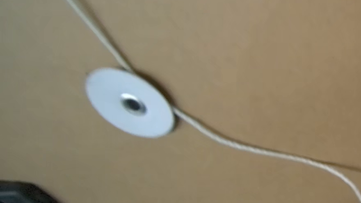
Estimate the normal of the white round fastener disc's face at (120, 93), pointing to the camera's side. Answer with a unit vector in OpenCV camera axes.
x=-0.57, y=0.55, z=-0.61
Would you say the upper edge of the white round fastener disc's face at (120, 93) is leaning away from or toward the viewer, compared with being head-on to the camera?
toward the viewer
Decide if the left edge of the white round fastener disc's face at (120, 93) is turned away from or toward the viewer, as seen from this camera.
away from the viewer
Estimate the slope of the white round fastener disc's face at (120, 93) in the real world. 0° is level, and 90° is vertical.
68°
